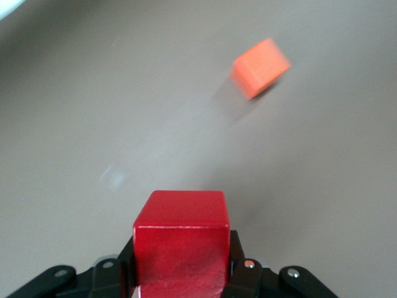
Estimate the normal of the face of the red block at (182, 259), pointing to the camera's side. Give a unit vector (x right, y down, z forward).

x=-0.04, y=0.13, z=-0.99

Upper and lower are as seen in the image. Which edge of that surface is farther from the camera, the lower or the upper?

The lower edge.

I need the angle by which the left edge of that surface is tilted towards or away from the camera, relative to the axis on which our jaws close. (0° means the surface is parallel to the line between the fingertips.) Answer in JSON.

{"direction": "away", "degrees": 2}

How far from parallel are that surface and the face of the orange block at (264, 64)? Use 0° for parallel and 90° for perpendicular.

13 degrees.

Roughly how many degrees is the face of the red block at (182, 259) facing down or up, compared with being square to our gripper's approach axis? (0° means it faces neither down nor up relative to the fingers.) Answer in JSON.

{"direction": "down", "degrees": 3}

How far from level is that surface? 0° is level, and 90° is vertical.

13 degrees.

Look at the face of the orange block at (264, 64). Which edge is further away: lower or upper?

The upper edge.

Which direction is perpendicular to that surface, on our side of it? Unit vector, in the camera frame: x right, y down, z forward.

x=0.01, y=-0.09, z=-1.00

